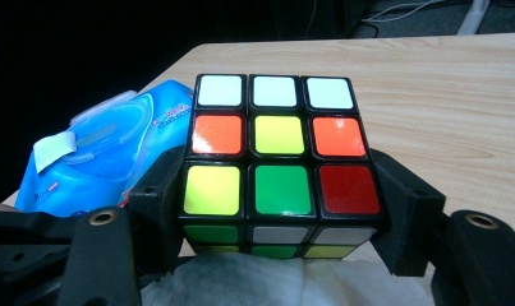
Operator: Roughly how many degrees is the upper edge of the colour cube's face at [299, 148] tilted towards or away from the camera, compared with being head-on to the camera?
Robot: 29° away
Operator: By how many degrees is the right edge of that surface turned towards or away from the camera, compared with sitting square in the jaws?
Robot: 2° away
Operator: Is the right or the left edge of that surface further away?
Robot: right
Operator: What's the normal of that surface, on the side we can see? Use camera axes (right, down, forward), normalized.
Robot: [0.08, -0.46, -0.89]
